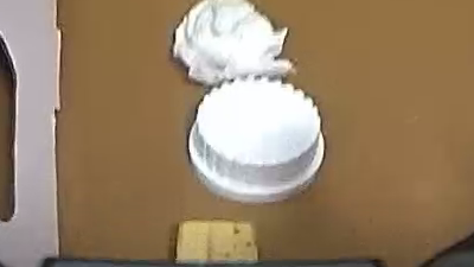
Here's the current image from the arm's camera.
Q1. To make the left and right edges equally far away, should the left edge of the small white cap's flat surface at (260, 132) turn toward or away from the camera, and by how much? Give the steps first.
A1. Normal (right, down, forward): [0.07, -0.63, -0.78]
Result: turn it away from the camera by 6 degrees

